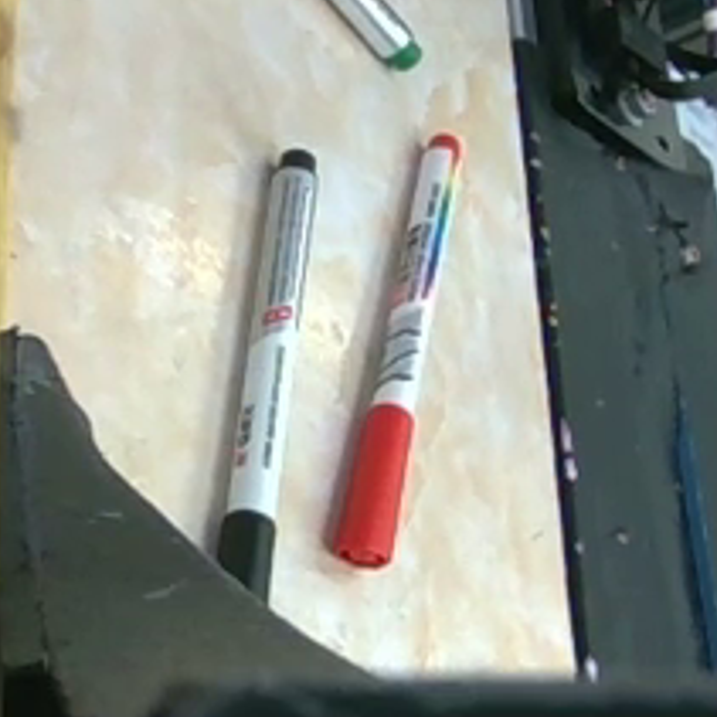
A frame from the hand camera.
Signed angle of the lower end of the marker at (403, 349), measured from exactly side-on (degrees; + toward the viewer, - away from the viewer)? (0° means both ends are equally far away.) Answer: 42
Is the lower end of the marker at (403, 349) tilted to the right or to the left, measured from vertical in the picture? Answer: to the left
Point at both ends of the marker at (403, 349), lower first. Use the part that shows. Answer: (360, 566) and (445, 136)
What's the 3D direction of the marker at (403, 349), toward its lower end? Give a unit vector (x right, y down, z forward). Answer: [-0.17, 0.74, -0.65]
